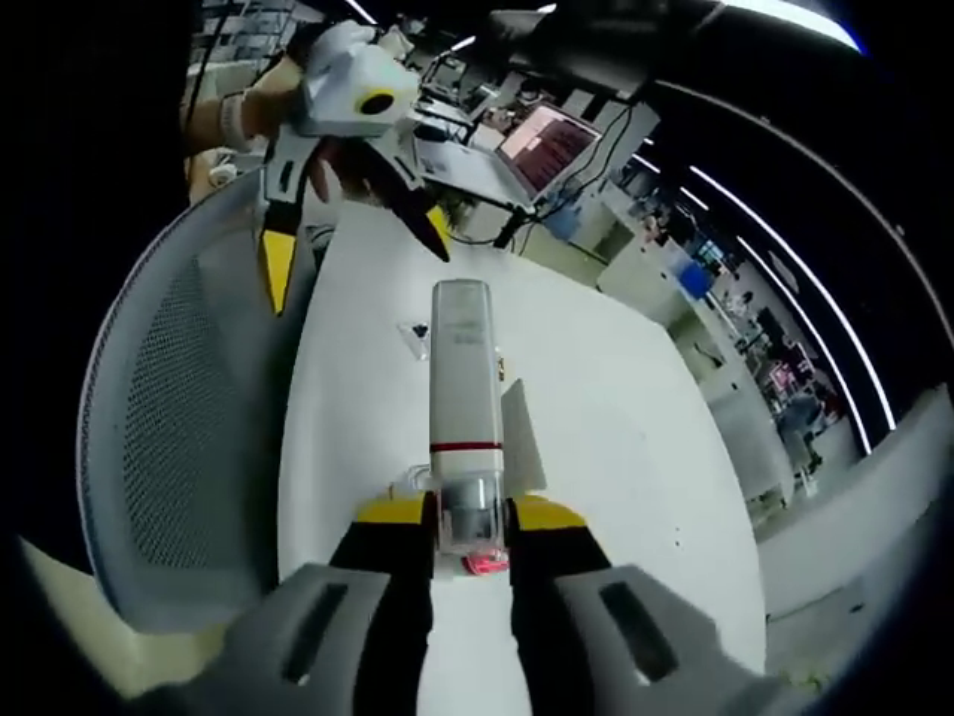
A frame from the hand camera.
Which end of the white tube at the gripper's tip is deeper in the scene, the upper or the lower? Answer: The upper end.
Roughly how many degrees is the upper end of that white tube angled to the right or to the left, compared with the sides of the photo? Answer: To the left by 2°.
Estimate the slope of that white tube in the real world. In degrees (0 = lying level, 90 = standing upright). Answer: 12°.
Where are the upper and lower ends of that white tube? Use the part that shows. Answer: (462, 279) and (471, 574)
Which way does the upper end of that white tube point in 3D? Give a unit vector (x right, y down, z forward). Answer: x=-0.04, y=-0.89, z=0.45
